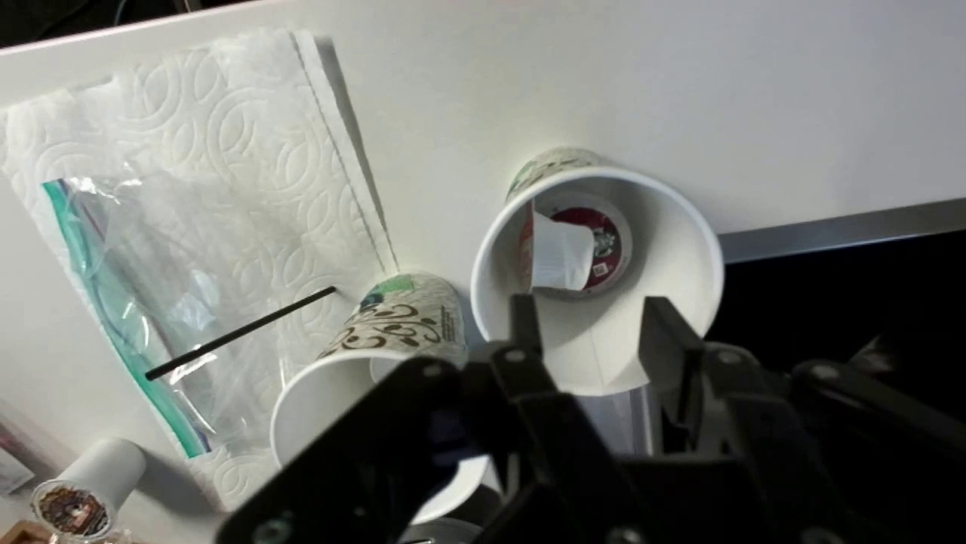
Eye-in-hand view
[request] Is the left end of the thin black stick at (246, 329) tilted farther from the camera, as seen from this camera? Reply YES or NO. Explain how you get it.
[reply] Ends: left (145, 377); right (334, 287)
Axis, right to left (right, down, forward): x=-0.38, y=0.27, z=-0.89
Result: NO
